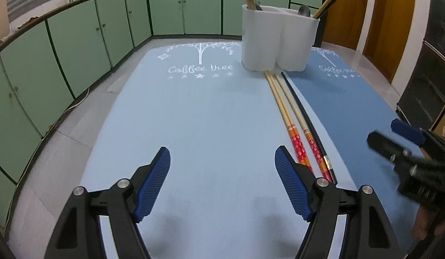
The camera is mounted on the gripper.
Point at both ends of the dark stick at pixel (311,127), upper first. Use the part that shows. (281,72) and (336,185)
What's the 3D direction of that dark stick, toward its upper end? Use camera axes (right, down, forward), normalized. [-0.04, -0.75, 0.66]
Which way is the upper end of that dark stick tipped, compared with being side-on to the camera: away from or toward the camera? away
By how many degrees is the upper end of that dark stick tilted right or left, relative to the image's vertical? 26 deg left
